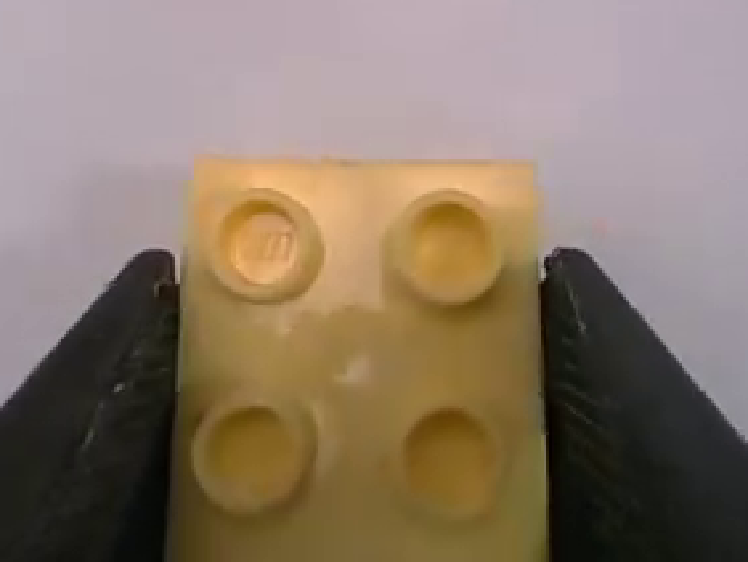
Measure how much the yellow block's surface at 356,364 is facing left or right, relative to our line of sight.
Left by 5°
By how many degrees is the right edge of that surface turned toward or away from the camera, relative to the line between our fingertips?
Toward by 6°
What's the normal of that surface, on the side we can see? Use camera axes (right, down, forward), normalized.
[-0.08, -0.11, -0.99]
